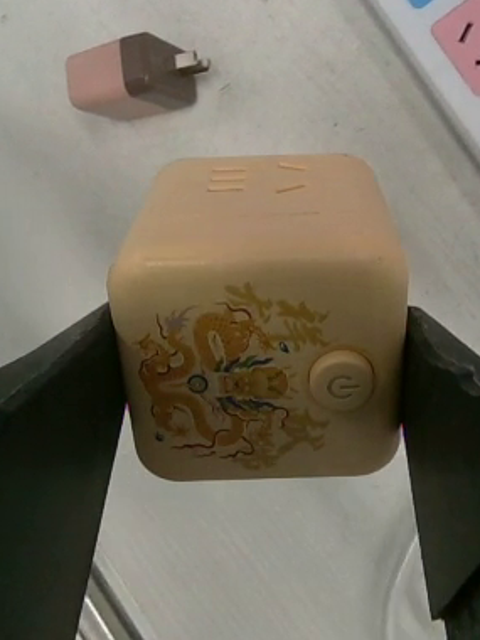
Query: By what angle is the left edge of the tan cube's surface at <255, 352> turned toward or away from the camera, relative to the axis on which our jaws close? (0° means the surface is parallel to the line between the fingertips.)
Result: 4° toward
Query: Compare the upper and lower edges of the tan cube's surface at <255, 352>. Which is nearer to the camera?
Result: Upper
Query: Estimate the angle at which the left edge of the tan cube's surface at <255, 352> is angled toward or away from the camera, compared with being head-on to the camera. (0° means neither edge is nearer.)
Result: 0°
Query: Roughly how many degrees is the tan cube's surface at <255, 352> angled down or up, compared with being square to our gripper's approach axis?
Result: 34° up
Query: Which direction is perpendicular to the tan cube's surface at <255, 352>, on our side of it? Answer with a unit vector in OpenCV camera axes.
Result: [-0.02, 0.40, -0.92]
